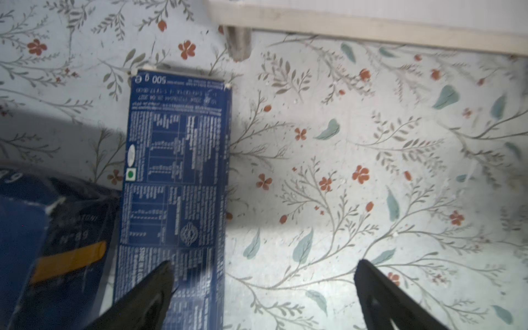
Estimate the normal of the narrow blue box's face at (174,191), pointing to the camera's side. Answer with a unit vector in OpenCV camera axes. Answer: [0.12, -0.08, -0.99]
